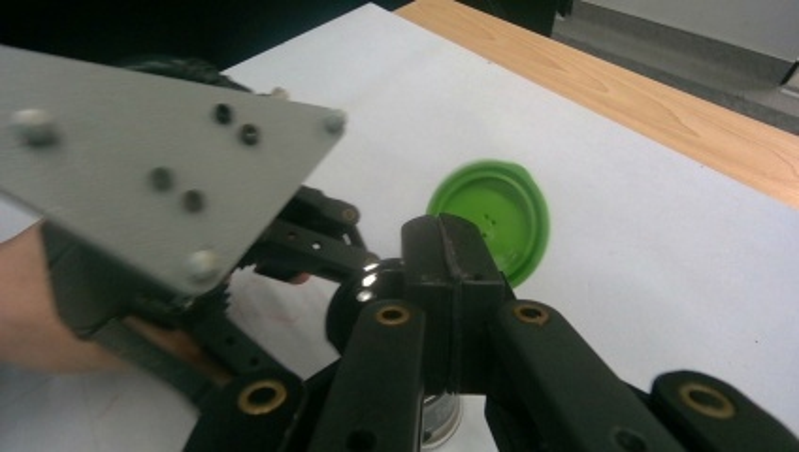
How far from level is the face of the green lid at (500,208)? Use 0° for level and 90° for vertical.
48 degrees
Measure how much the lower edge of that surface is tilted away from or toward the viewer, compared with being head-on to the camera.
4 degrees away from the viewer
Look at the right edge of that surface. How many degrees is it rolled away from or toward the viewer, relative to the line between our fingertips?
32 degrees toward the viewer
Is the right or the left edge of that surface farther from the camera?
the left edge
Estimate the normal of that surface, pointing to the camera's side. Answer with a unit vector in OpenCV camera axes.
(-0.52, 0.10, -0.85)
